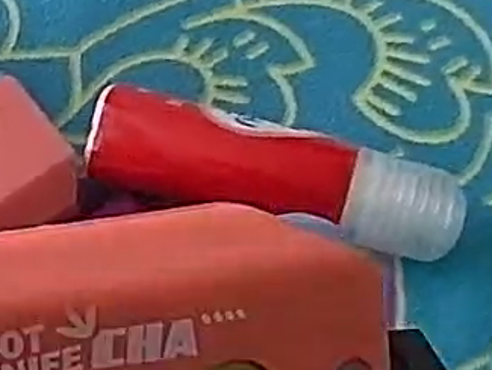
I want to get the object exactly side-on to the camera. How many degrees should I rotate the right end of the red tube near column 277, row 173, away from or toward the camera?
Turn it 1 deg away from the camera.
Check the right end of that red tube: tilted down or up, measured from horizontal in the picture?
Down.
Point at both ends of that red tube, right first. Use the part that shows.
column 462, row 222 and column 90, row 124
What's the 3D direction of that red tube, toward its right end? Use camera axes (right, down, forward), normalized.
x=0.96, y=0.26, z=-0.05
